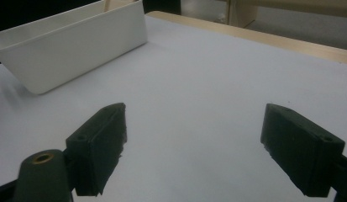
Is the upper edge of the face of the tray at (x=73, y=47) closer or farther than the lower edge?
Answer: closer
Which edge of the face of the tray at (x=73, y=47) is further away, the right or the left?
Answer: right
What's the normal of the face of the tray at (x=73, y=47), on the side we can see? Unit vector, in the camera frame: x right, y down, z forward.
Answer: [0.67, 0.46, -0.58]
